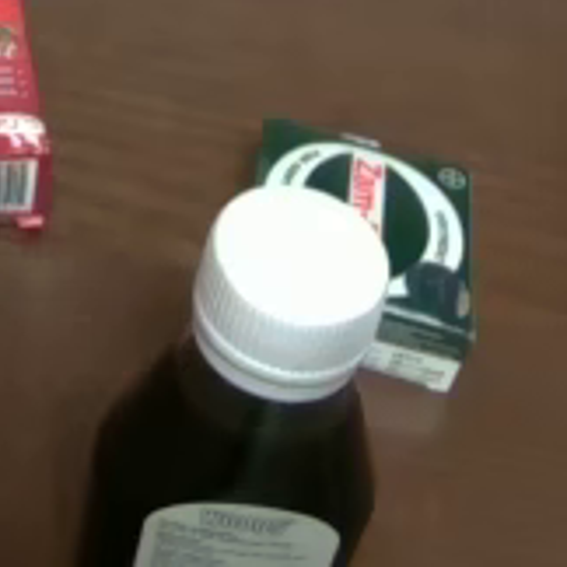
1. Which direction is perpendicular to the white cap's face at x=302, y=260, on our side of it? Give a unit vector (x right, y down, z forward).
(0.24, -0.61, -0.76)
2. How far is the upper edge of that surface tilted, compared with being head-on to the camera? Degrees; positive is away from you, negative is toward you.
40
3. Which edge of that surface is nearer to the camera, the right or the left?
The left edge
